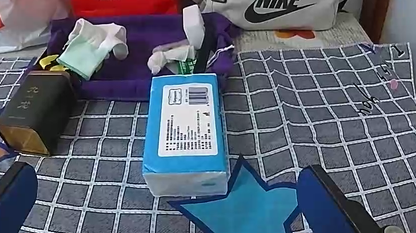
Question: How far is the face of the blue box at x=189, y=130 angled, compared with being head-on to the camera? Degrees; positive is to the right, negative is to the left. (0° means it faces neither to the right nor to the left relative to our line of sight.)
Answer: -4

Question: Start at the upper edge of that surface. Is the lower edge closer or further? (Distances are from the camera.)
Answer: Closer.

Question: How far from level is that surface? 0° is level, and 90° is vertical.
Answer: 1°.

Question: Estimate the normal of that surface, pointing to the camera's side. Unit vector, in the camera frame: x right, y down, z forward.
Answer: x=-0.01, y=-0.66, z=-0.75

